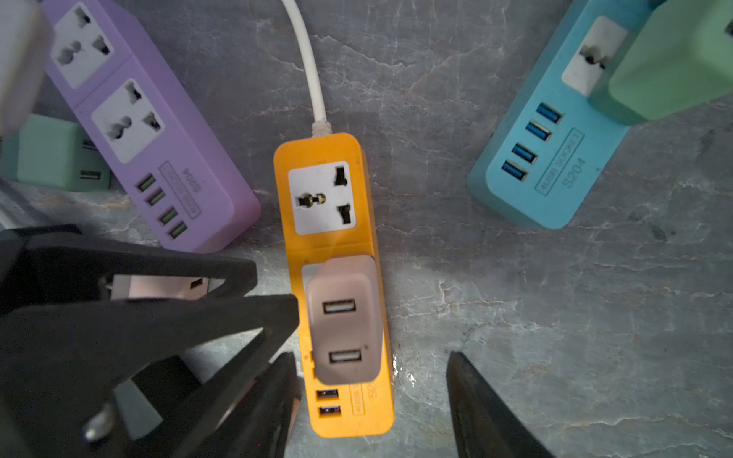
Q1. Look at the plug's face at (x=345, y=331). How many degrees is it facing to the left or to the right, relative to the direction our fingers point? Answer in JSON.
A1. {"direction": "left", "degrees": 4}

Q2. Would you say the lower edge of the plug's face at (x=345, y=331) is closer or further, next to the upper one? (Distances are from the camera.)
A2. Further.

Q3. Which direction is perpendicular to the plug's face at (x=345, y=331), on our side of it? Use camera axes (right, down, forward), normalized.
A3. [-0.07, 0.07, -0.99]

